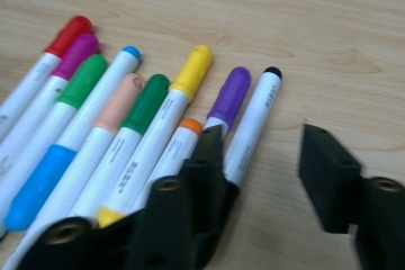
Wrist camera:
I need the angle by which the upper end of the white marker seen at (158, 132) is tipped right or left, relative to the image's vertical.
right by 29 degrees

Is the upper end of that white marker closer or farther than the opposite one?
farther

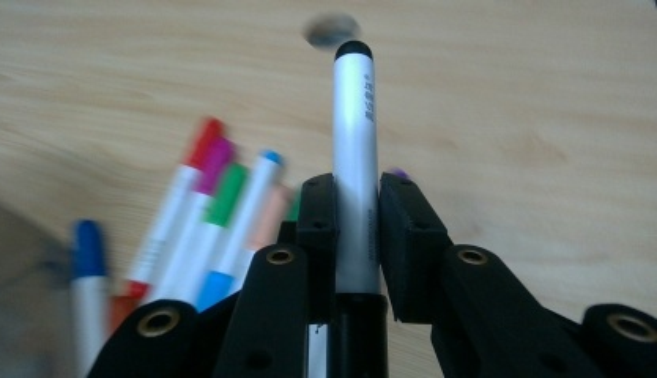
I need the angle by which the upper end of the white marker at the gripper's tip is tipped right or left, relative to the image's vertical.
left by 1 degree

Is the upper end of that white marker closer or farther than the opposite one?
farther

